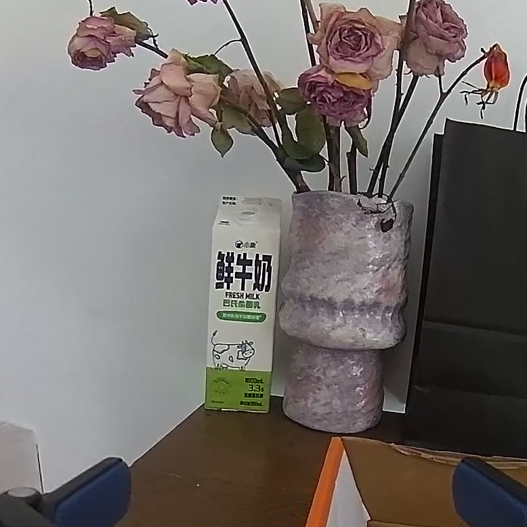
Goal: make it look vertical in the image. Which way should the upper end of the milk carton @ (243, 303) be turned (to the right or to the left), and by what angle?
Turn it left by 2°
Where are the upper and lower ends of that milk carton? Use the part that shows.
(247, 195) and (240, 411)
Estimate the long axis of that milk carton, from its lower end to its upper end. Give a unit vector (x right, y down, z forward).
[0.04, -1.00, -0.05]
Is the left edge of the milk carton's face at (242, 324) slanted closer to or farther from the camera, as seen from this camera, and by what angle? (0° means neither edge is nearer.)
Farther by 5°
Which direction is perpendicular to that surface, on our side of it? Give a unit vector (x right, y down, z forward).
[-0.04, 0.06, -1.00]
